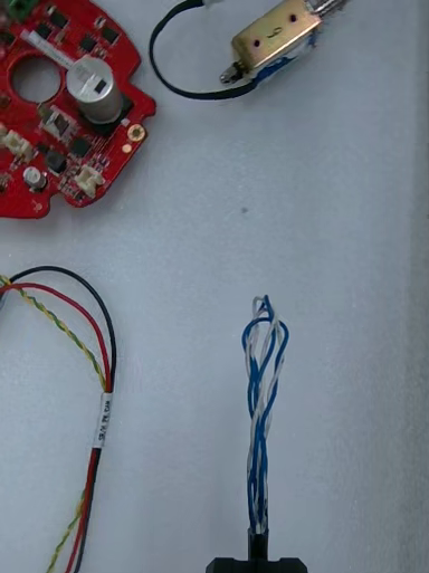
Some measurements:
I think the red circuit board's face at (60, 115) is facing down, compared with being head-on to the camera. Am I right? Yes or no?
no
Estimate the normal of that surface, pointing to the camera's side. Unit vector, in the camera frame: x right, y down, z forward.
x=-0.01, y=-0.18, z=-0.98
